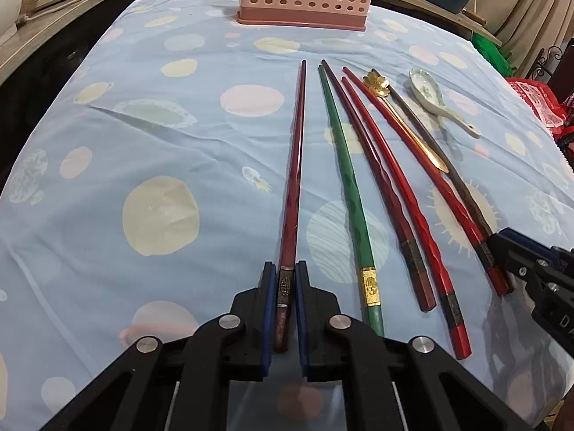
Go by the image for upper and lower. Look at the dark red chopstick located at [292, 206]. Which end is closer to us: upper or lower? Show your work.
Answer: Ends: lower [279, 352]; upper [303, 60]
Axis, upper to lower (right, down, forward): [-0.08, 0.84, -0.53]
Result: lower
